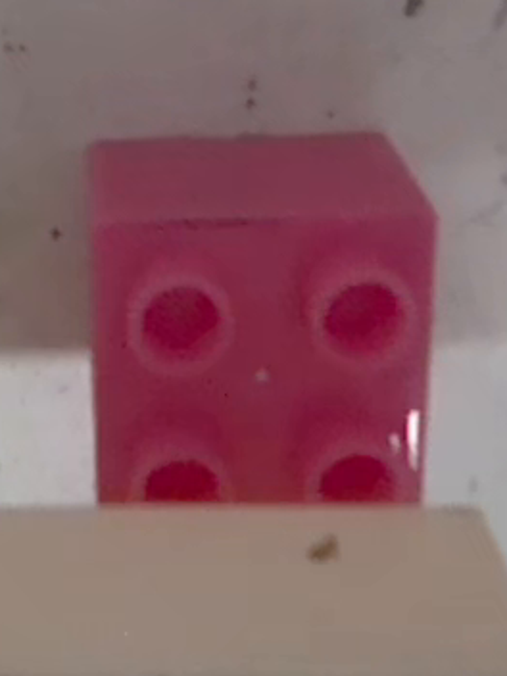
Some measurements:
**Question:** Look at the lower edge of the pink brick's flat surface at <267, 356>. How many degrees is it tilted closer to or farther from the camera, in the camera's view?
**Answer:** farther by 22 degrees

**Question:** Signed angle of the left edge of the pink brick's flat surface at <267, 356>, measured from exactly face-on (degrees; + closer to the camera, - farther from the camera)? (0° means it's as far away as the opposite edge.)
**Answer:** 8

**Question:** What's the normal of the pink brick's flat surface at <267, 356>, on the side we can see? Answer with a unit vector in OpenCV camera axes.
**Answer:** [0.12, 0.36, -0.92]

